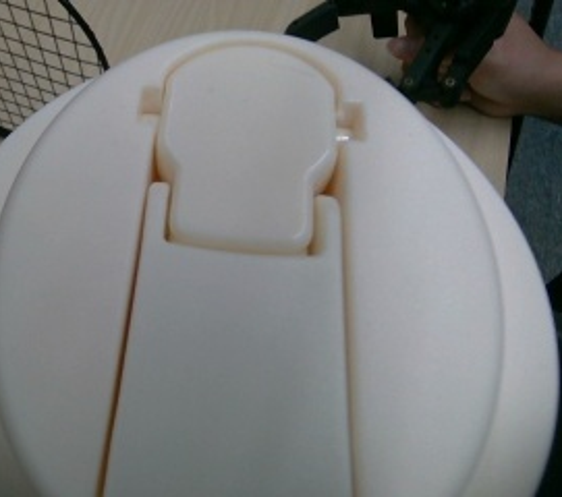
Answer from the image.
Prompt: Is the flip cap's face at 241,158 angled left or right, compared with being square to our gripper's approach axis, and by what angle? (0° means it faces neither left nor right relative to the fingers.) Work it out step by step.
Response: Normal (right, down, forward): x=0.15, y=-0.43, z=-0.89
Fingers: x=-0.23, y=-0.30, z=0.93
Result: 5° left

